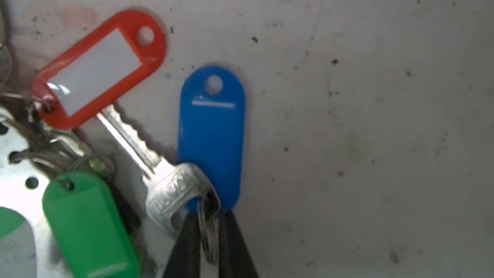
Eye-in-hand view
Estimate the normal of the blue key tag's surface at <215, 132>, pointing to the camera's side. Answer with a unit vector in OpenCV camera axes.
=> x=0.08, y=0.28, z=-0.96
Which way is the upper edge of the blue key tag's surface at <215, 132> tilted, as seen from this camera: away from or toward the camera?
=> toward
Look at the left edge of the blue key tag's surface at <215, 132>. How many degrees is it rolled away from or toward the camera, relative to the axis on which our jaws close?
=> 3 degrees away
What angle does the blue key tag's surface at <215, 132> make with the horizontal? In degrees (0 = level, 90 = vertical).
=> 2 degrees
